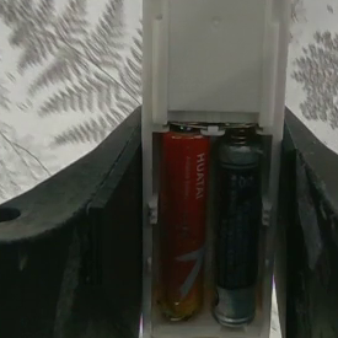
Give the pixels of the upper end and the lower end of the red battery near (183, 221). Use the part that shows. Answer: (186, 132) and (180, 320)
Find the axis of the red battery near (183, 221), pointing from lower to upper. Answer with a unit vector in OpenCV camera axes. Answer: (0.02, -0.92, -0.40)
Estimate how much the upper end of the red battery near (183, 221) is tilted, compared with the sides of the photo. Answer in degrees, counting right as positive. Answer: 2
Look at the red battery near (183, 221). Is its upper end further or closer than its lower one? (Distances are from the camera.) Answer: closer
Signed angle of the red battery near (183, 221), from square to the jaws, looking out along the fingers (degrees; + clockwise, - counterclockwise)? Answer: 4
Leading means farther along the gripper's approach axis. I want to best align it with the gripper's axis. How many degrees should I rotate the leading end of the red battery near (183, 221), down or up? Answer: turn it 51 deg down
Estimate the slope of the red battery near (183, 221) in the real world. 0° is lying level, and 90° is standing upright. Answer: 2 deg
